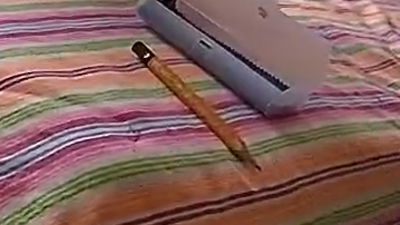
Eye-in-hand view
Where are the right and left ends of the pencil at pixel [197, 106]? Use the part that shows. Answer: [260, 169] and [132, 45]
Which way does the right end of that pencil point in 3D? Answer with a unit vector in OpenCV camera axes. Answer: (0.62, 0.59, -0.51)
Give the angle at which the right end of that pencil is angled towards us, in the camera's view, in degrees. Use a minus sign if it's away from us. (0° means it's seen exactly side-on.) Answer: 32
